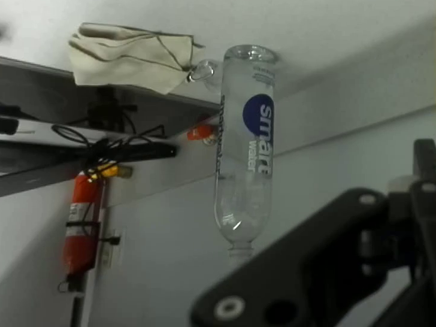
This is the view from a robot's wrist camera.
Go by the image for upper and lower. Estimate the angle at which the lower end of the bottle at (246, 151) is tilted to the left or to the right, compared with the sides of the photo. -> 2 degrees left
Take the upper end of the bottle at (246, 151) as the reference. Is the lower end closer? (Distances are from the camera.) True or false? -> True
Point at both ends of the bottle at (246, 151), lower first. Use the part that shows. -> (241, 262) and (250, 45)
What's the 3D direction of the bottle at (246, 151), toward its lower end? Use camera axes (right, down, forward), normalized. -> [-0.04, 0.98, -0.17]
